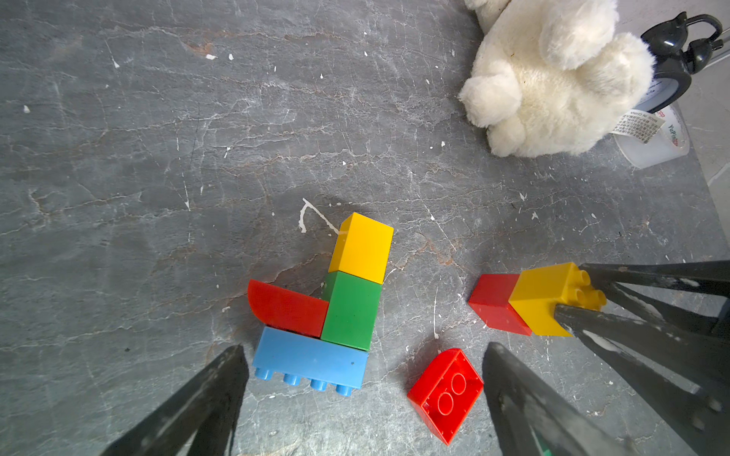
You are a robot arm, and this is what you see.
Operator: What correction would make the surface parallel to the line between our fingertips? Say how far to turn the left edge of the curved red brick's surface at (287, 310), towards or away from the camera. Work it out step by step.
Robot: Normal (right, down, forward): x=0.35, y=-0.20, z=-0.92
Line between the fingertips: x=1.00, y=0.00, z=0.00
Result: Turn it away from the camera by 20 degrees
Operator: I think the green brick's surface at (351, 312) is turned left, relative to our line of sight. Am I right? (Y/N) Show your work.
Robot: Normal (right, down, forward): x=0.35, y=-0.20, z=-0.91
Result: N
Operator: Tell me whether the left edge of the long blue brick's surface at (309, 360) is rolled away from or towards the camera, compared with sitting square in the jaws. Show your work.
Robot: Normal (right, down, forward): x=0.35, y=-0.18, z=-0.92
Line between the fingertips: x=1.00, y=0.00, z=0.00
Result: Towards
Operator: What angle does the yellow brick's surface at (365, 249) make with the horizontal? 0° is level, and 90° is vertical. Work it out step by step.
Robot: Normal (right, down, forward): x=0.34, y=-0.19, z=-0.92
Up: x=0.36, y=-0.21, z=-0.91
Result: 2 degrees
